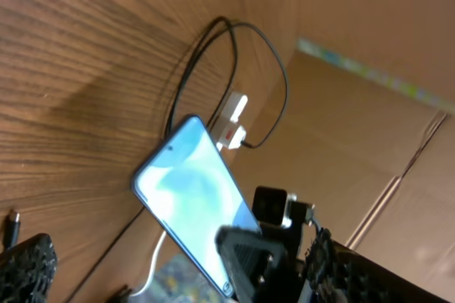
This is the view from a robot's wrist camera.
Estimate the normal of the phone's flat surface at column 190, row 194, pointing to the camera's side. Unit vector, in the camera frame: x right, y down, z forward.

(0.79, 0.06, -0.61)

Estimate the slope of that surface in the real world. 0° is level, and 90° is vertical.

35 deg.

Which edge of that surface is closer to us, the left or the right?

The left edge.

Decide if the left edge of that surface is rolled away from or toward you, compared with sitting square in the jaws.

Toward me.

